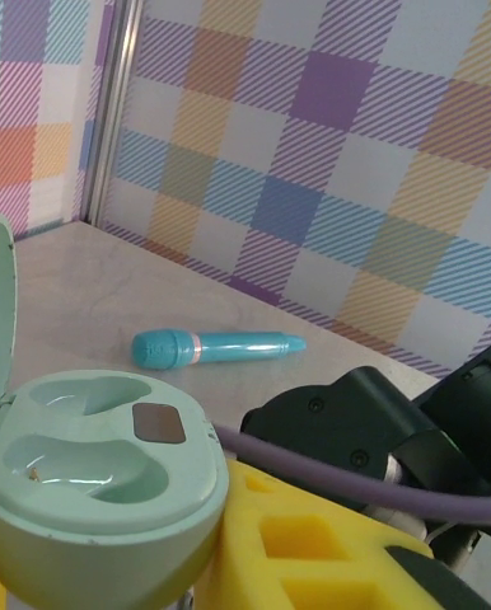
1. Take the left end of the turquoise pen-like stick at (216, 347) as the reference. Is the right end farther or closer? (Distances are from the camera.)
farther
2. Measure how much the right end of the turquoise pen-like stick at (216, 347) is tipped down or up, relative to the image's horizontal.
2 degrees up
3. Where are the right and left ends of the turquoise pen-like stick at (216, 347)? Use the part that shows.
(305, 344) and (132, 350)
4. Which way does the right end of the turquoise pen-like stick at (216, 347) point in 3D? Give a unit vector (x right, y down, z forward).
(0.73, 0.01, 0.69)
